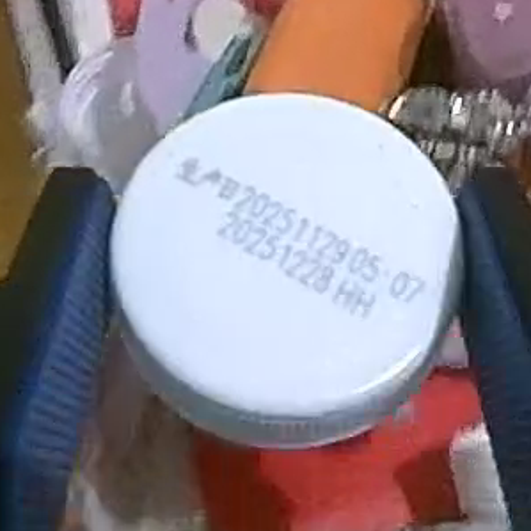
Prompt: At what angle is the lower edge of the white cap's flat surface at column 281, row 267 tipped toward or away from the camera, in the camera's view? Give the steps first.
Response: Normal (right, down, forward): (0.02, -0.34, -0.94)
Result: 20° toward

